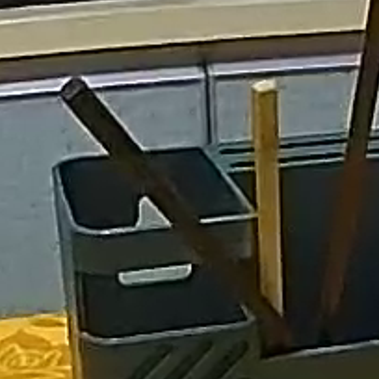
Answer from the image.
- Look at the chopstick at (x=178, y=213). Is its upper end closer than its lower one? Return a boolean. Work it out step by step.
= Ends: upper (x=67, y=82); lower (x=290, y=345)
Axis, lower to upper (right, down, forward): (-0.49, -0.60, -0.64)
Result: true
